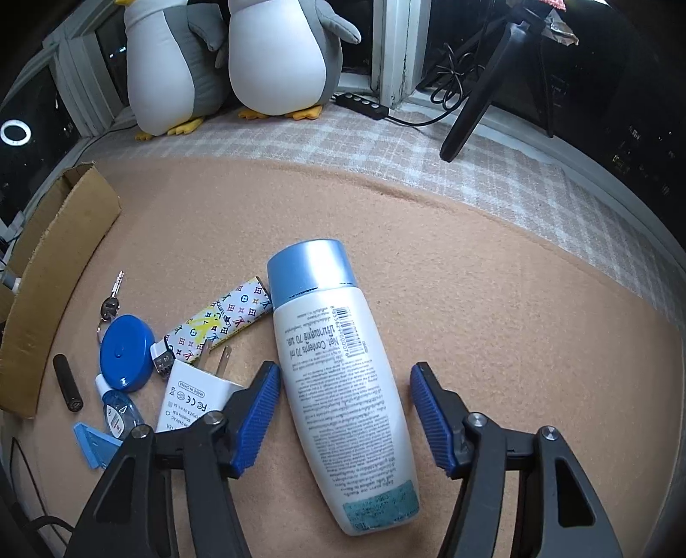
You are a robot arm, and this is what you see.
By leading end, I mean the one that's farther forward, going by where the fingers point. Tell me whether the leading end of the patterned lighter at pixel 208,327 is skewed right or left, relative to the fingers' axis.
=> Right
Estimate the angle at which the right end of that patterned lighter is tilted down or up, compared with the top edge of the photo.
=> Up by 32 degrees
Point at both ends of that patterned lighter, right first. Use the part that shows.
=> 267,291 and 152,363
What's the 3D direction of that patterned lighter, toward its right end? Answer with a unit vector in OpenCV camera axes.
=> (0.84, -0.48, 0.26)
